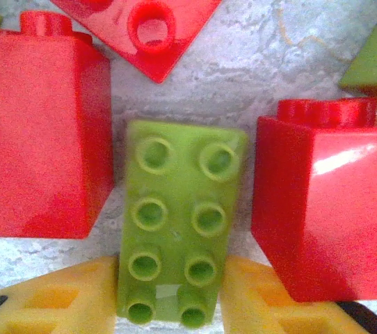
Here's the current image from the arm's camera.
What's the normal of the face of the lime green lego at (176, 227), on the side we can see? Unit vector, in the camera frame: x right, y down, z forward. [0.07, 0.29, -0.96]
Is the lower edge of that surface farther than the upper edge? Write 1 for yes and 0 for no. 1
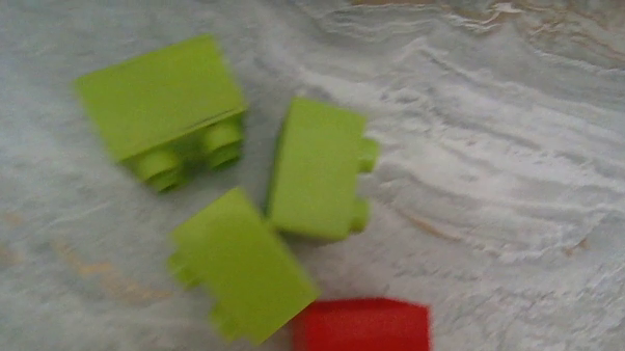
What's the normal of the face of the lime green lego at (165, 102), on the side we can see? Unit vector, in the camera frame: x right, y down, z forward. [0.18, -0.19, -0.97]
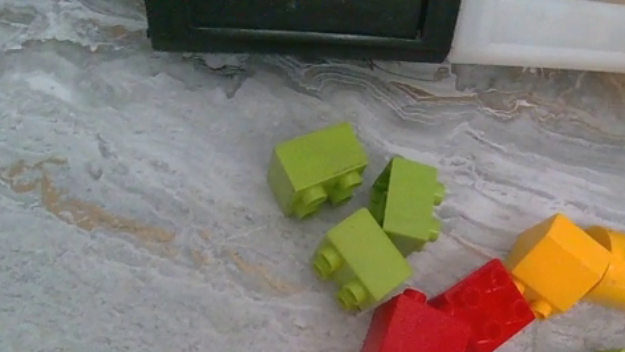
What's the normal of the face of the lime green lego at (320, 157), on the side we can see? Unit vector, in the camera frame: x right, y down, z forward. [0.16, -0.37, -0.92]
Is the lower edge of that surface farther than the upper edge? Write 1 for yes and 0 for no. 0
